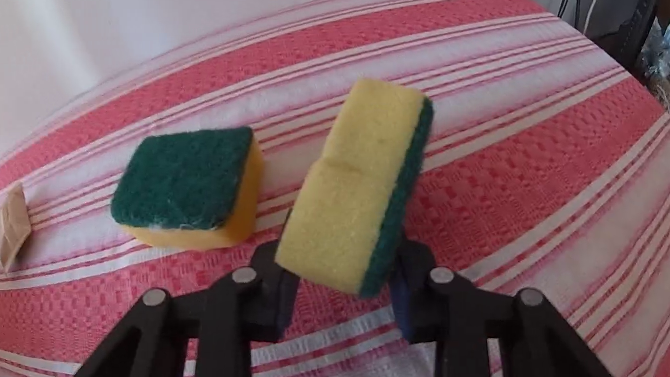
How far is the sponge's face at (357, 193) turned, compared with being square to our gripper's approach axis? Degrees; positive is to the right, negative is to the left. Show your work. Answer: Normal (right, down, forward): (-0.05, -0.21, -0.98)
Fingers: (0.01, -0.40, 0.92)
Result: -3
